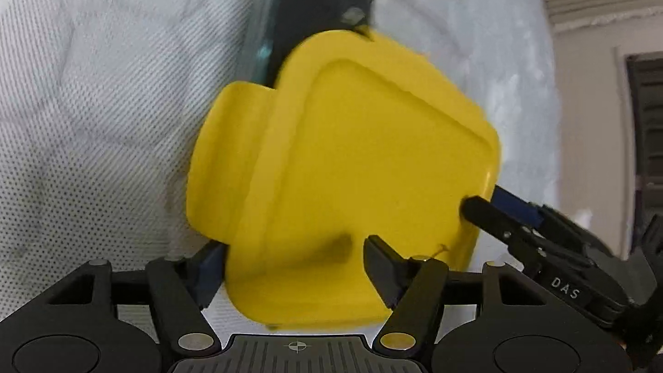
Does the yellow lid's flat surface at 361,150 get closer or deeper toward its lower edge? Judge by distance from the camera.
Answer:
Deeper
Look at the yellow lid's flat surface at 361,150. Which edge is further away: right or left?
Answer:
Right
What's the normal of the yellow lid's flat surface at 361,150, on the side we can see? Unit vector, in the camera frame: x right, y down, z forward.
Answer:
(0.55, 0.34, -0.76)
